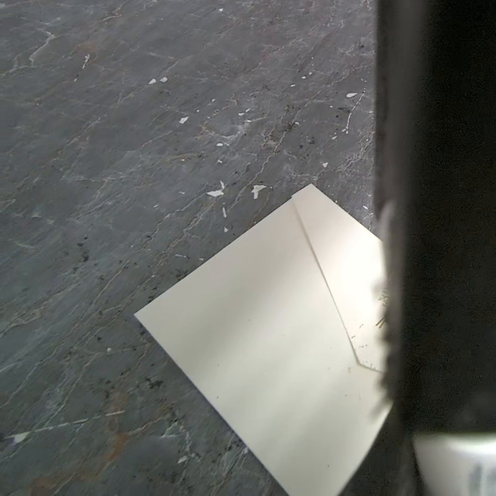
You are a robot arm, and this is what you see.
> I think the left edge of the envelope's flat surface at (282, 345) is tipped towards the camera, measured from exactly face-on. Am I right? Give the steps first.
Normal (right, down, forward): x=-0.33, y=-0.47, z=-0.82
Result: No
